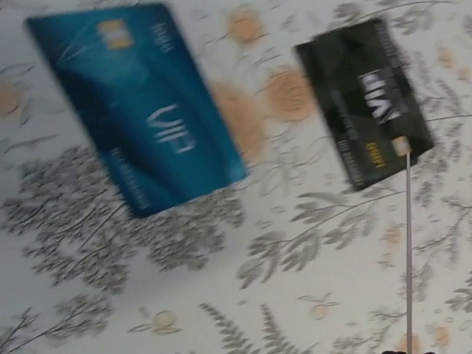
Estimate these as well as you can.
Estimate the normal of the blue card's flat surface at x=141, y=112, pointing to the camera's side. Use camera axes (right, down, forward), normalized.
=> [0.23, -0.15, -0.96]
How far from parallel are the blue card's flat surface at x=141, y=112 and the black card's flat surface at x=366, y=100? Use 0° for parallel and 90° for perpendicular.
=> 1°
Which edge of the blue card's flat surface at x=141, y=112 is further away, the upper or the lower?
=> upper
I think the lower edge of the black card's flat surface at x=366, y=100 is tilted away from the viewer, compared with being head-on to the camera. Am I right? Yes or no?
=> no
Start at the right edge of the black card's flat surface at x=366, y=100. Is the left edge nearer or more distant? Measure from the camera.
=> nearer
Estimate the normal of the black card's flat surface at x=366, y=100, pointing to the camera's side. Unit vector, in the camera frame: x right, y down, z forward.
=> [0.21, -0.14, -0.97]
